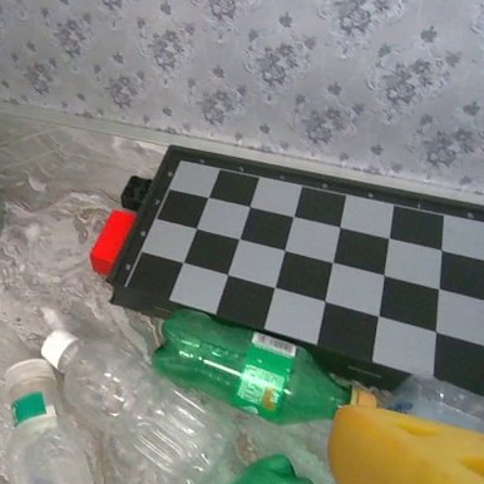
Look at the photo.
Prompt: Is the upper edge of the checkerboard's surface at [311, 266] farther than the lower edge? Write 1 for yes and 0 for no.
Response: 1

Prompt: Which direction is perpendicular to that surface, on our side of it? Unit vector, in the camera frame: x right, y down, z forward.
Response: x=0.11, y=-0.58, z=-0.81

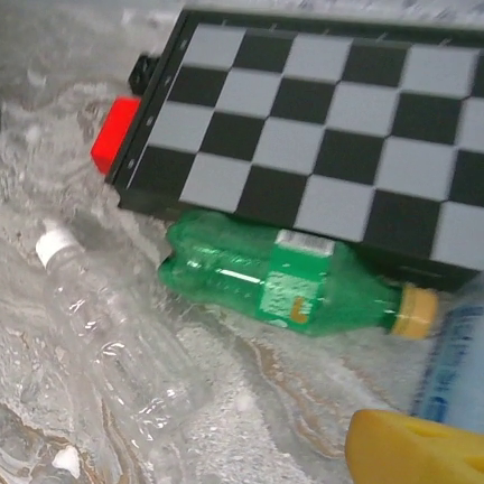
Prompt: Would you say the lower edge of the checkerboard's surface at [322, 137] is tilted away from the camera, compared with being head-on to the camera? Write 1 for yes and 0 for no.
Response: 0

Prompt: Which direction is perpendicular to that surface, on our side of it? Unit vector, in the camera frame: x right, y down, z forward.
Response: x=0.00, y=-0.41, z=-0.91

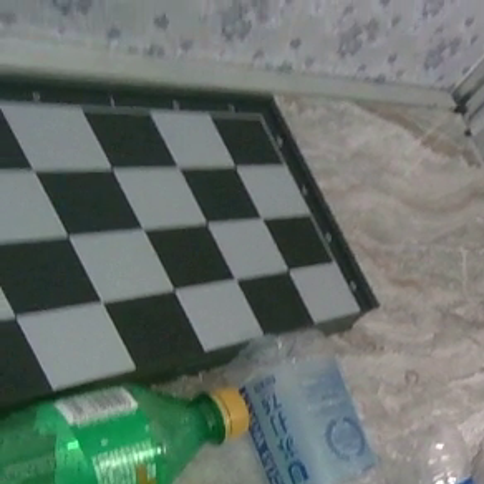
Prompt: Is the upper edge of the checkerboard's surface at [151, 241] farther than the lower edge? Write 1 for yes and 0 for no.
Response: 1

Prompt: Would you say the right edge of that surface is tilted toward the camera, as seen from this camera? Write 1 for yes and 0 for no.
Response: 0

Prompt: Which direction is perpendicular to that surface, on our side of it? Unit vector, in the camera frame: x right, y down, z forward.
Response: x=0.40, y=-0.51, z=-0.76

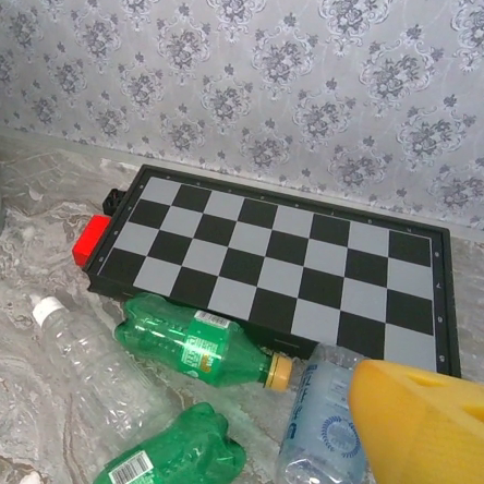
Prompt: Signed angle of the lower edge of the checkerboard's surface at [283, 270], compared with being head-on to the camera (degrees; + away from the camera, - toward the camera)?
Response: -36

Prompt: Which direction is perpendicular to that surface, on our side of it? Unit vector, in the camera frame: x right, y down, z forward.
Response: x=0.11, y=-0.63, z=-0.77

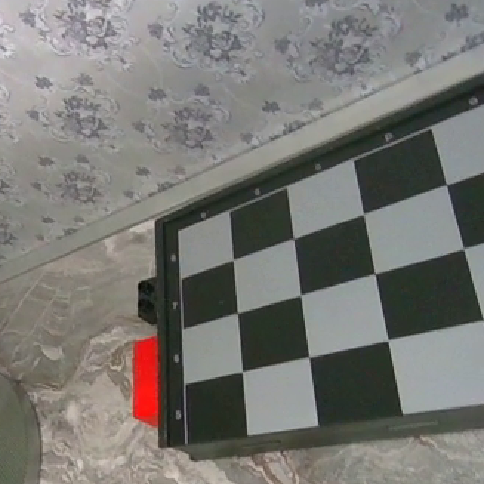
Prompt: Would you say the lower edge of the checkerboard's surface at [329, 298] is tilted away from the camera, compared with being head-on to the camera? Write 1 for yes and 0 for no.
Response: 0

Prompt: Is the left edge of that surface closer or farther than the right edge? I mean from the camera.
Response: Farther.

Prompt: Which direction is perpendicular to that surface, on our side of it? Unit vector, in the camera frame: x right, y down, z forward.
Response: x=-0.46, y=-0.45, z=-0.77

